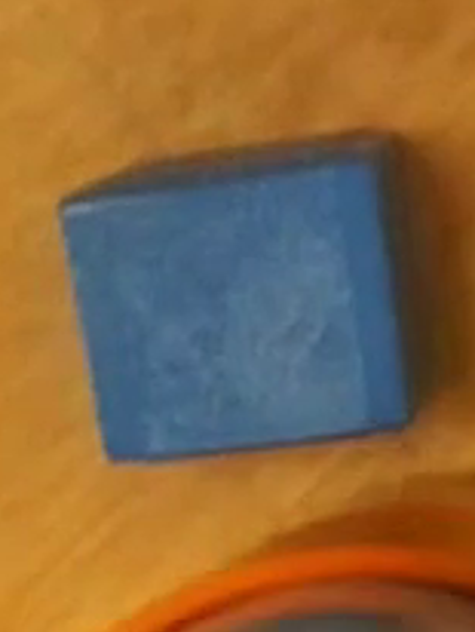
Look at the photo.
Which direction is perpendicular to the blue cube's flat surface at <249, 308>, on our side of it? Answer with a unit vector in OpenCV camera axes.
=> x=-0.17, y=0.18, z=-0.97
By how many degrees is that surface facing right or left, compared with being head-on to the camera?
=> 9° left
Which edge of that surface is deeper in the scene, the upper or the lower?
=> lower
